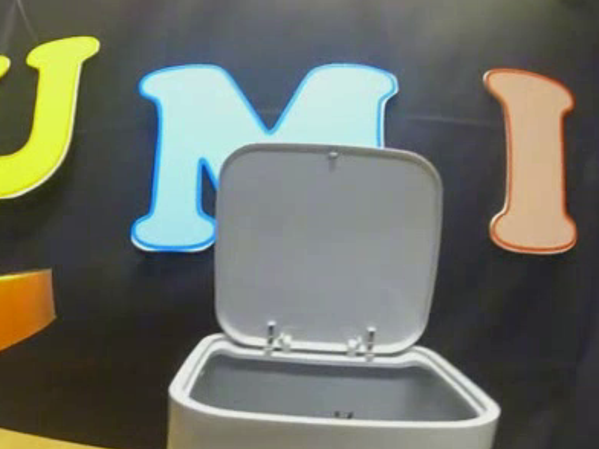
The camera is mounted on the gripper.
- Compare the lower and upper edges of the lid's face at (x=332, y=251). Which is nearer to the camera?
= The upper edge
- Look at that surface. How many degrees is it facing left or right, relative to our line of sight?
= 6 degrees right
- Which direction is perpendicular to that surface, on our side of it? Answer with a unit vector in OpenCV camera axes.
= [0.04, 0.09, -1.00]
